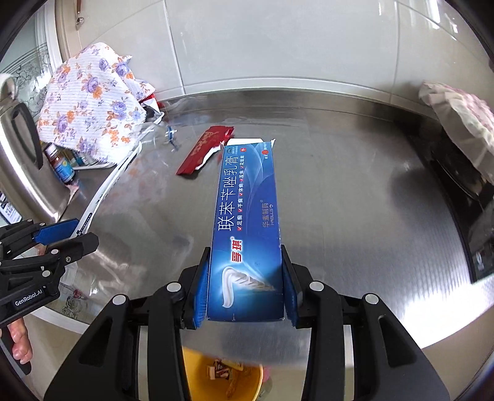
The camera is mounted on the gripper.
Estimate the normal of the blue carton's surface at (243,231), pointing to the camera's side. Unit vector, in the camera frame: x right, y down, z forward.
(-0.14, -0.56, -0.81)
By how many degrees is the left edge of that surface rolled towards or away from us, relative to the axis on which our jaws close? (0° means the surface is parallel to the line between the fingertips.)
8° away from us
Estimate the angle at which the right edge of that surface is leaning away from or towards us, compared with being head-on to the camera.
10° towards us
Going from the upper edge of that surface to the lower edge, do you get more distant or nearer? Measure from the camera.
nearer
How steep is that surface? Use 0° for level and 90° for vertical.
7°
